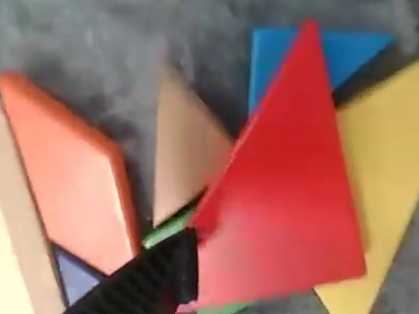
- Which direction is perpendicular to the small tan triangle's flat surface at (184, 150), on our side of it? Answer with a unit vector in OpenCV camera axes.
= (-0.25, 0.31, -0.92)
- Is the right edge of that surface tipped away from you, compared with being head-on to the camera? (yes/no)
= No
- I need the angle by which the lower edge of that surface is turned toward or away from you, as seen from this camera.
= 18° away
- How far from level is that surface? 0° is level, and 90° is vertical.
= 8°
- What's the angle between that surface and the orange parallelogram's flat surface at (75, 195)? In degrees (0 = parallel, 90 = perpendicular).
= 8°
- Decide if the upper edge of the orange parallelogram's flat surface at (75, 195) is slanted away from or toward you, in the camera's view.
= Toward
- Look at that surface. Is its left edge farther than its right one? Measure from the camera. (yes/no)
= Yes
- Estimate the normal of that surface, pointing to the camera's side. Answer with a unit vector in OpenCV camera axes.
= (-0.14, 0.40, -0.90)
